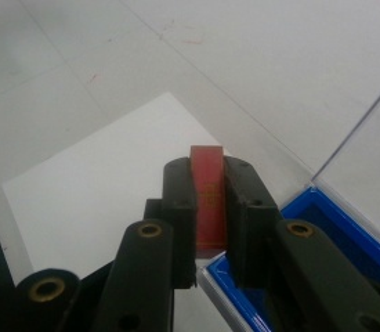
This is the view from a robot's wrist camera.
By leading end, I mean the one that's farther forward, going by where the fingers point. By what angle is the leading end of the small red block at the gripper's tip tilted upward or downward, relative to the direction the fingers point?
46 degrees up
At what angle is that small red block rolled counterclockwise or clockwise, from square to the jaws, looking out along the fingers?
2 degrees CCW
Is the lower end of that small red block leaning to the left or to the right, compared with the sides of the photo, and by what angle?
4 degrees right
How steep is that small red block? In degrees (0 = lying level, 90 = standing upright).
6 degrees
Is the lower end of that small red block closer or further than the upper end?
closer
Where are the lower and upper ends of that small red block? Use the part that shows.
(214, 257) and (206, 145)
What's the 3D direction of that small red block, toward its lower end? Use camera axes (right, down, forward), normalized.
[0.04, 0.90, -0.44]
